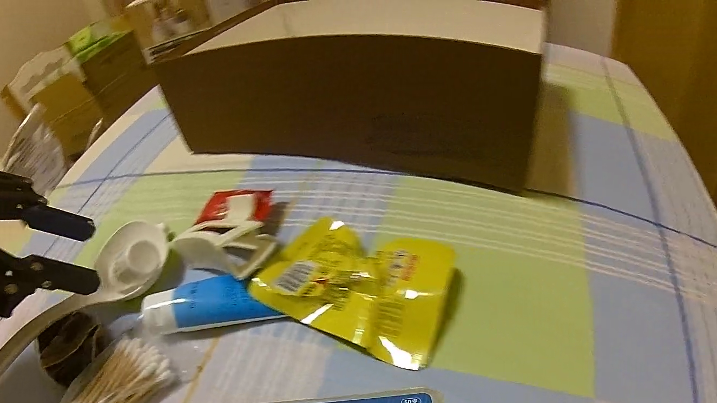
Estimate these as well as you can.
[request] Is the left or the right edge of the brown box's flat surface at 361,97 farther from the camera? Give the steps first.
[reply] Normal (right, down, forward): [-0.39, 0.63, -0.68]
Result: The left edge
